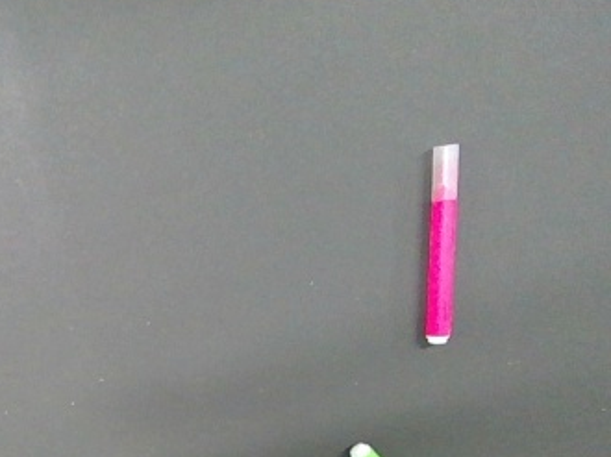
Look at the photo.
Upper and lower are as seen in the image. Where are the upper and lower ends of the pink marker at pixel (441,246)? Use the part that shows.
(446,145) and (437,343)
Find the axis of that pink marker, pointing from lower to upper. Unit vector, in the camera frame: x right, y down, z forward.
x=-0.05, y=-1.00, z=-0.03
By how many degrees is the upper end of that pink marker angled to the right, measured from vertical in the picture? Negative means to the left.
3
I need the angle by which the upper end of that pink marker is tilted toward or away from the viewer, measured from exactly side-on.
toward by 4°
